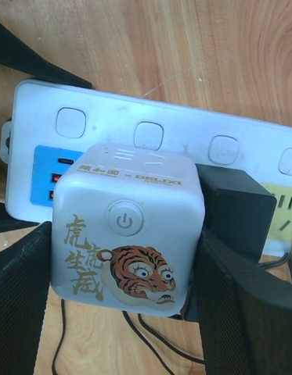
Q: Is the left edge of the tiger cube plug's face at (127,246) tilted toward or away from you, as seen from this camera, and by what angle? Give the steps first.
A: Normal (right, down, forward): x=-0.04, y=0.28, z=-0.96
Result: 6 degrees away from me
